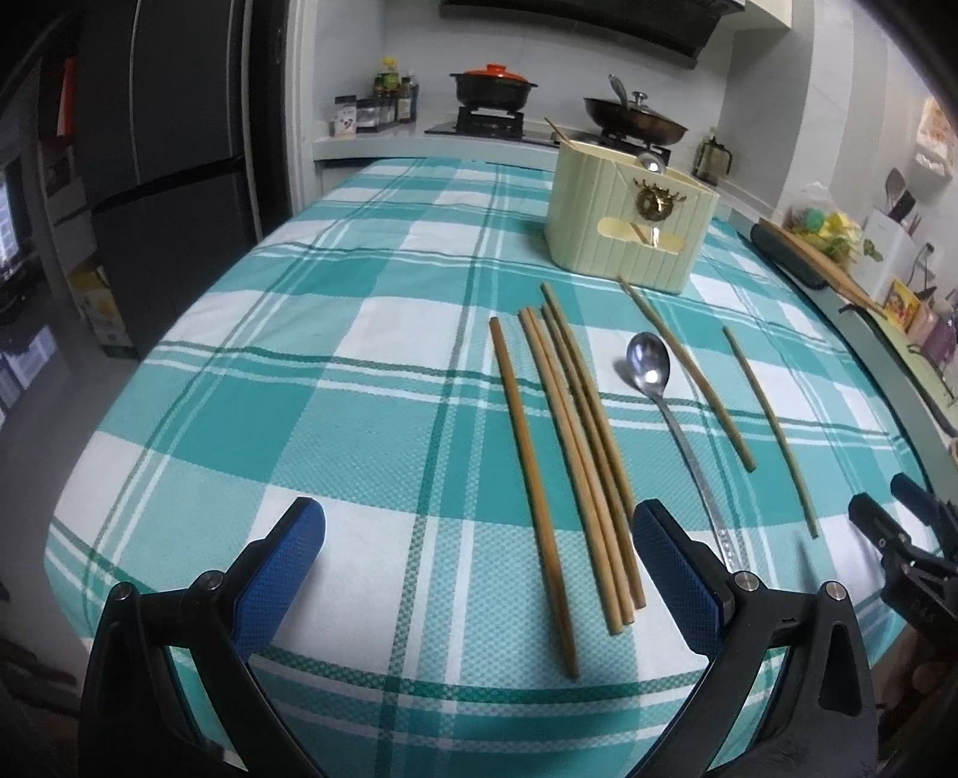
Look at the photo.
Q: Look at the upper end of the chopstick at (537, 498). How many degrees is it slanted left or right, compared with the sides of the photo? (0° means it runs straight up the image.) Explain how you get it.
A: Ends: upper (493, 317); lower (574, 678)
Result: left by 13°
